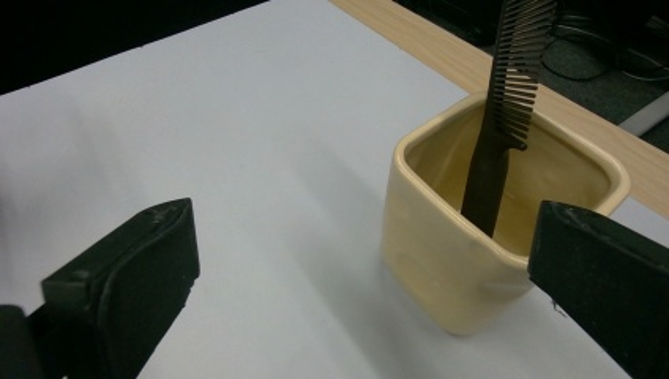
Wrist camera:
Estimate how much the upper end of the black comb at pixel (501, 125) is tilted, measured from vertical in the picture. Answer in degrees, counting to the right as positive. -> 15
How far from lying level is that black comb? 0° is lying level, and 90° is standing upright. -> 54 deg
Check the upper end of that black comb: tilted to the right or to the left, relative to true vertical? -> left
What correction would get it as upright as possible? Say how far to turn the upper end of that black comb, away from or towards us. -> turn it 34 deg towards us
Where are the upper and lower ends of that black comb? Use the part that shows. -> (534, 0) and (473, 232)
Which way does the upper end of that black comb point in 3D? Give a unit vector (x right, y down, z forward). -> x=0.11, y=-0.94, z=-0.34
